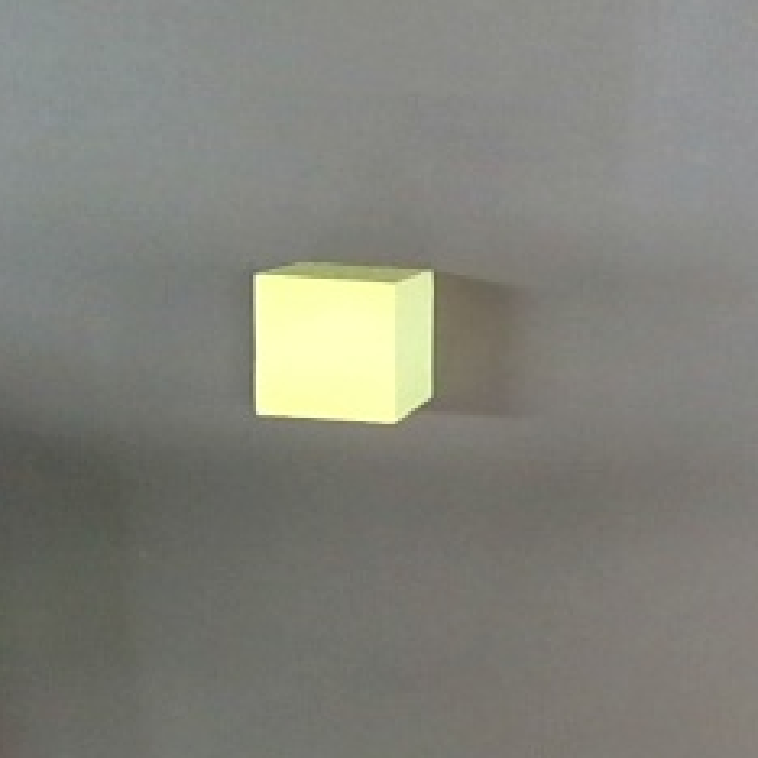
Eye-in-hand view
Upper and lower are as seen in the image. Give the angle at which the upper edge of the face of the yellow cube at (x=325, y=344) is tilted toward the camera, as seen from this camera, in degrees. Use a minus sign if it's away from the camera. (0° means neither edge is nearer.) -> 9
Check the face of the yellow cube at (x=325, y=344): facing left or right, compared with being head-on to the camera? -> Left.
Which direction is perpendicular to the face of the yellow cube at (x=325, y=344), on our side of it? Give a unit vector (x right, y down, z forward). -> (-0.30, 0.17, -0.94)
